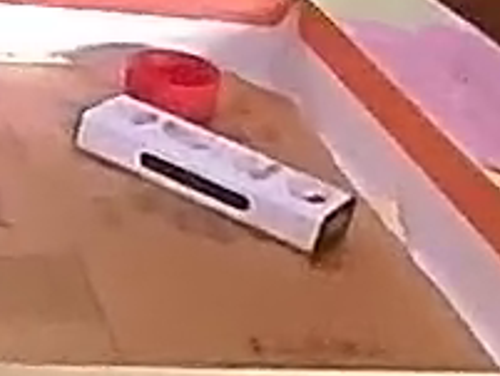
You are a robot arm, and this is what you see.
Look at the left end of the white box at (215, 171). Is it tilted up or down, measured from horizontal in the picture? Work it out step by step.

Ends: left (81, 111); right (348, 233)
Result: up

